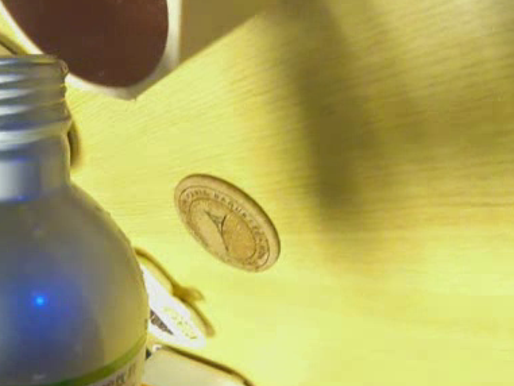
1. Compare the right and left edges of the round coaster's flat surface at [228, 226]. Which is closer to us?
right
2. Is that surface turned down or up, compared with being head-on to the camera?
down
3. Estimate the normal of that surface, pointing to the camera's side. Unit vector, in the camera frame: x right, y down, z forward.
[-0.51, 0.60, -0.62]
